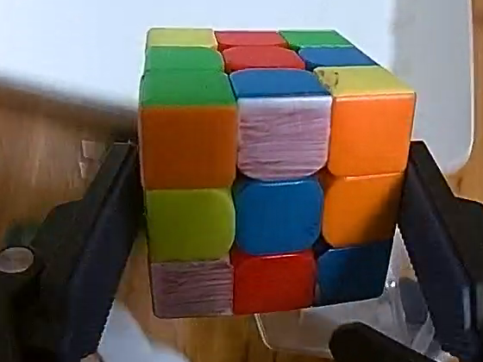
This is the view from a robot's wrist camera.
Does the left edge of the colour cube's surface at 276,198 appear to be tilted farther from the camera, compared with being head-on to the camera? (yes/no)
No.
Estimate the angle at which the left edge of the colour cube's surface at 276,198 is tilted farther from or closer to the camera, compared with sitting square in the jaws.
9° closer to the camera.
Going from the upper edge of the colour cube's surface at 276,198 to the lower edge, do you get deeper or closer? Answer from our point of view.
Deeper.
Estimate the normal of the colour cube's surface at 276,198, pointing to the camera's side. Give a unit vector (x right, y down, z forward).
[0.14, 0.47, -0.87]
